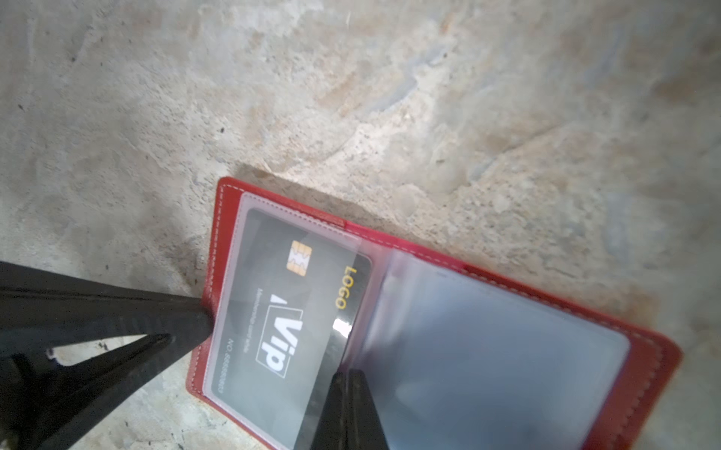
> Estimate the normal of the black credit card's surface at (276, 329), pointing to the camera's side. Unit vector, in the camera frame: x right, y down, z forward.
x=-0.29, y=0.02, z=-0.96
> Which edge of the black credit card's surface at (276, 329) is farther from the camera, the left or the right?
the left edge
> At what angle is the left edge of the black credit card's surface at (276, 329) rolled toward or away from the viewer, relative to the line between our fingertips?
away from the viewer by 20 deg
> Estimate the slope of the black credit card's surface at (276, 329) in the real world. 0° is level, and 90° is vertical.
2 deg
